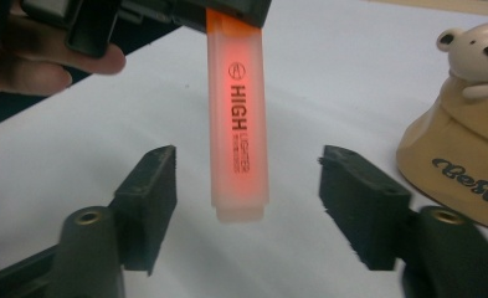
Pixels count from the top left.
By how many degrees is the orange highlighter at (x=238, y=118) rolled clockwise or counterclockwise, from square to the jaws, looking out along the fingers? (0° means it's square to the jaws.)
counterclockwise by 4 degrees
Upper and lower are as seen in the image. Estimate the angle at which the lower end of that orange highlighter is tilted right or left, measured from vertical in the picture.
right by 4 degrees
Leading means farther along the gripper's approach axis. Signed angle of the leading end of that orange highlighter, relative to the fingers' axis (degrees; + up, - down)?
70
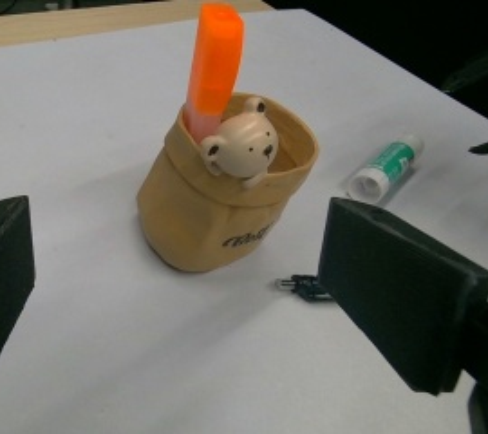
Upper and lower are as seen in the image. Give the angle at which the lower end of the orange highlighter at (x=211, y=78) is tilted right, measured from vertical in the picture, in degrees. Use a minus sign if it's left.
-13
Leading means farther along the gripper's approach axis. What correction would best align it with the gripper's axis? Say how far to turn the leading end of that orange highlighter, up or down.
turn it up by 61 degrees
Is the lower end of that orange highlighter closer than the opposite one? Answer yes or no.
no
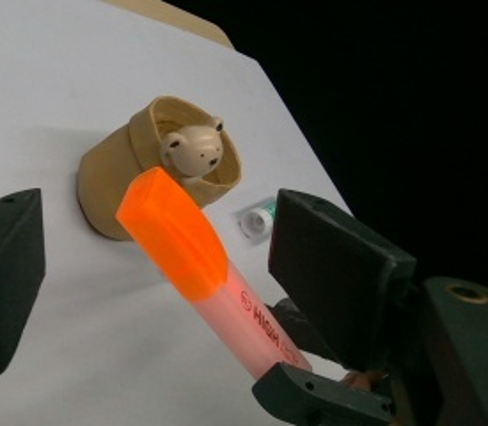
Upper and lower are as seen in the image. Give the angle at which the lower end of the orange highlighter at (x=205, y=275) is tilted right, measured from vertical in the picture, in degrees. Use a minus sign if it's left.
38
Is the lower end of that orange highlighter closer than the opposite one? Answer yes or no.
no
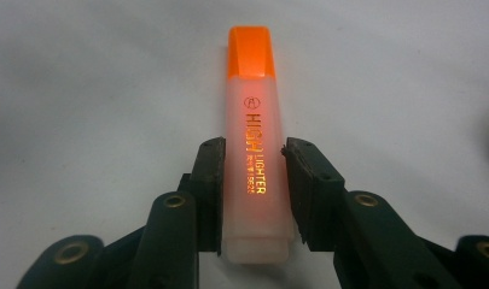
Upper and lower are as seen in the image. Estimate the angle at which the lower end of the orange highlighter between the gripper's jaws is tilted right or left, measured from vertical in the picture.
right by 2 degrees
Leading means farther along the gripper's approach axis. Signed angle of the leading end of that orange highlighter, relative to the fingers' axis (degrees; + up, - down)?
41
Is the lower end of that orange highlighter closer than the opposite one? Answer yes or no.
yes
